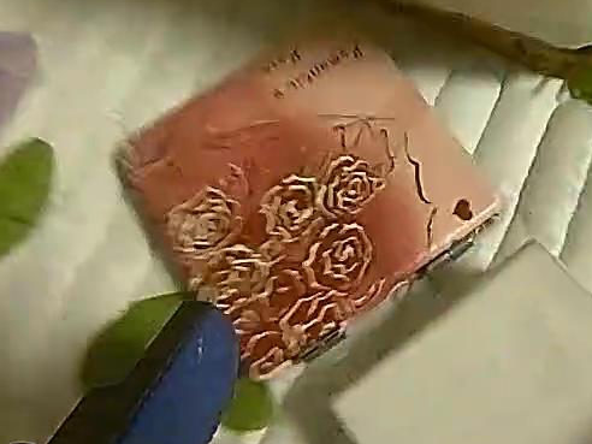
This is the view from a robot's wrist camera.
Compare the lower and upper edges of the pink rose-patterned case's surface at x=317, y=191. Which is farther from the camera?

upper

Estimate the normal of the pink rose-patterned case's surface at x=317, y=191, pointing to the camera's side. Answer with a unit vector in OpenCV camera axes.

(-0.14, -0.31, -0.94)

